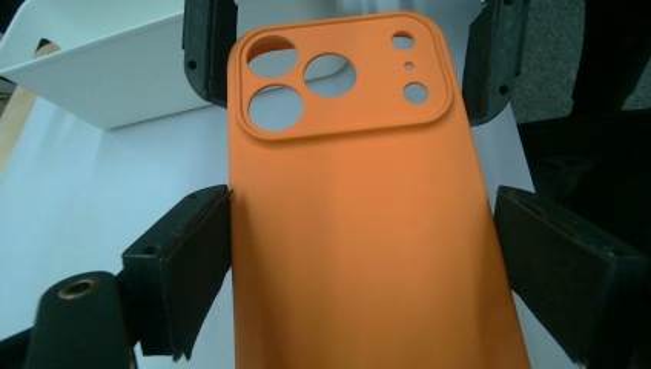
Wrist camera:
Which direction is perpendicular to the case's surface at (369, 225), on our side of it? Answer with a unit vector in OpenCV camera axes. (-0.02, -0.28, -0.96)
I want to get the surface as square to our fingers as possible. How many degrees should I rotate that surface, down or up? Turn it 34° down.
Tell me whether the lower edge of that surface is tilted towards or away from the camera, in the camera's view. Towards.
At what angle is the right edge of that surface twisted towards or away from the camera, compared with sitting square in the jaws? 1° towards.
